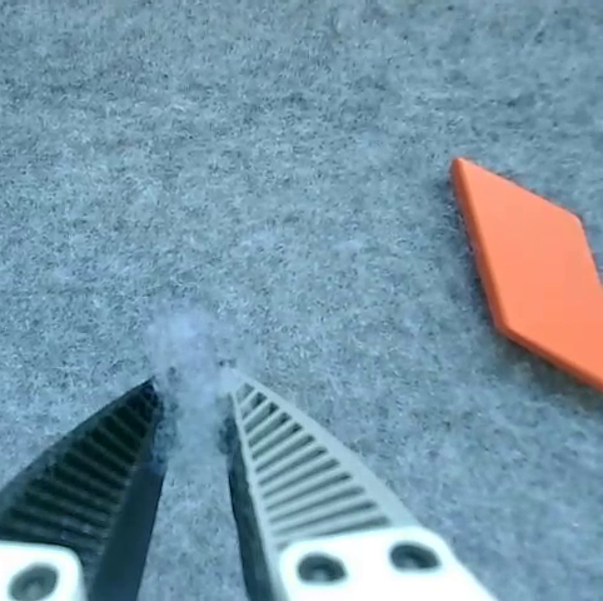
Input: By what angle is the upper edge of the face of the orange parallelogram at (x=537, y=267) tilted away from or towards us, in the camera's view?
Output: away from us by 14 degrees
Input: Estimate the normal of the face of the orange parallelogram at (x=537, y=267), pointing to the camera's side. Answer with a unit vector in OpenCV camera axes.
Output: [0.00, -0.17, -0.98]
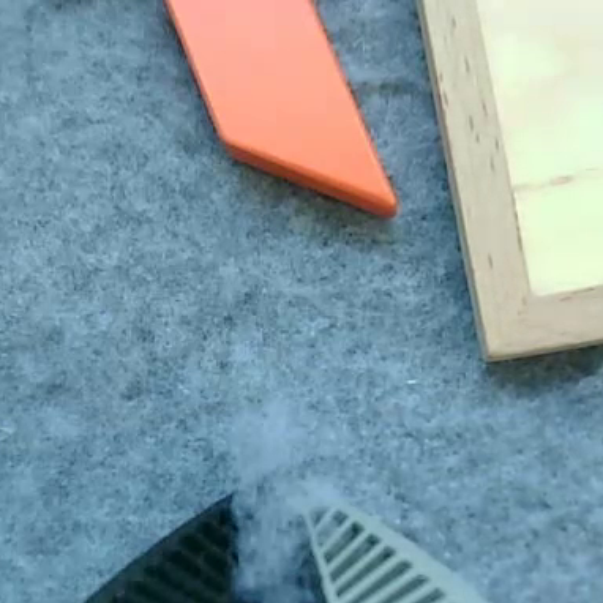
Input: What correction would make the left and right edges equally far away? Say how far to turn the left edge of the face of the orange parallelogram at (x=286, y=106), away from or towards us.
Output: turn it towards us by 8 degrees
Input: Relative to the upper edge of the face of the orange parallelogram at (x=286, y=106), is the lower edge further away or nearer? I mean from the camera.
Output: nearer
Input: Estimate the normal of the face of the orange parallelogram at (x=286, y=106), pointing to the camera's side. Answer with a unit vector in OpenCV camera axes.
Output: [-0.11, -0.17, -0.98]
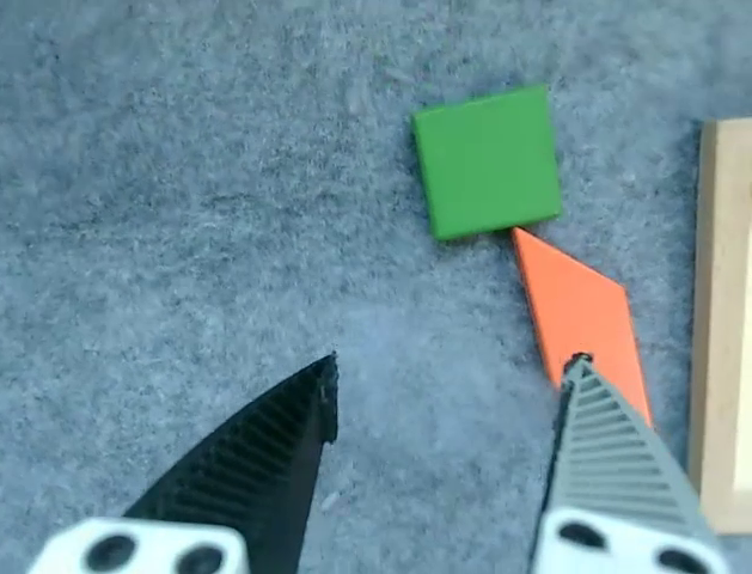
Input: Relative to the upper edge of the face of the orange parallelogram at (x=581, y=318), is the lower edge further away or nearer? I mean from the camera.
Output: further away
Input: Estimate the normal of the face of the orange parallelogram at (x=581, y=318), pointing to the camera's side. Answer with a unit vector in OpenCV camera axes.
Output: [-0.05, 0.23, -0.97]
